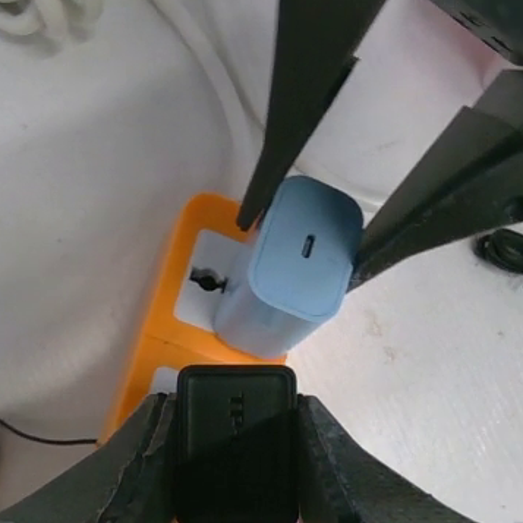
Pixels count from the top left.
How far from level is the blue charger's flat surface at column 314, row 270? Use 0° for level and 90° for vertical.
11 degrees.
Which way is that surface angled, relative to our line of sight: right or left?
Right.
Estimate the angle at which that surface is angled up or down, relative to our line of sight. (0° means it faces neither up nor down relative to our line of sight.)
19 degrees up.
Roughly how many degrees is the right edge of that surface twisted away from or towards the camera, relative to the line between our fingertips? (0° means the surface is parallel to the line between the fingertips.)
13 degrees away from the camera.
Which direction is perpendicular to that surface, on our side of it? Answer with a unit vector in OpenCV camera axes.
x=0.23, y=-0.32, z=-0.92
